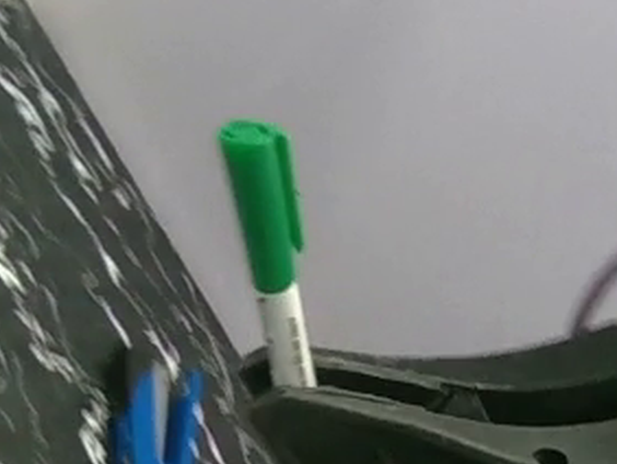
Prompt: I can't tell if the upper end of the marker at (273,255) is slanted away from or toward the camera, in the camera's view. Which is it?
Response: toward

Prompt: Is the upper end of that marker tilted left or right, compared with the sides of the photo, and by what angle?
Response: 9° left

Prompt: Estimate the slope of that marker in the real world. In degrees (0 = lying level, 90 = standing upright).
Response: 36°

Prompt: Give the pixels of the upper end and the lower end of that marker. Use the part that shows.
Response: (253,117) and (294,389)

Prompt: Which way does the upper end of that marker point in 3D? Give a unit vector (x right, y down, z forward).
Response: [-0.10, -0.80, -0.59]

